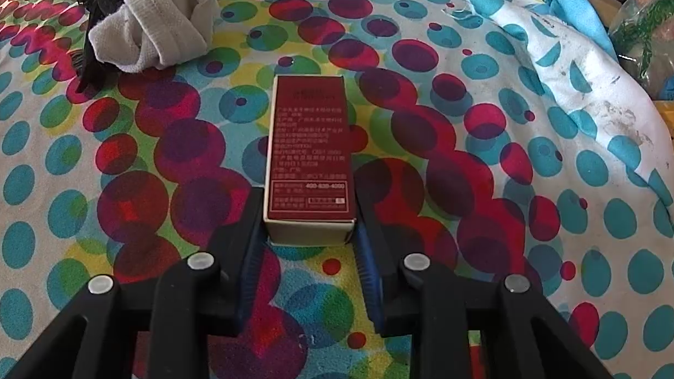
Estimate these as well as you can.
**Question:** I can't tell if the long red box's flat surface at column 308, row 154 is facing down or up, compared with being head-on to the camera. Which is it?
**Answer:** up

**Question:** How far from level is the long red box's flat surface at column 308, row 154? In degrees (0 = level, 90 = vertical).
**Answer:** 2°

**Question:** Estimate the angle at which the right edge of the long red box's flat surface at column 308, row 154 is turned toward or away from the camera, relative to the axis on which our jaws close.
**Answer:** 1° toward

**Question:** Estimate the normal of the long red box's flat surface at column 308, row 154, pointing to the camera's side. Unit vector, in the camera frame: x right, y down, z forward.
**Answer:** [0.06, -0.44, -0.90]

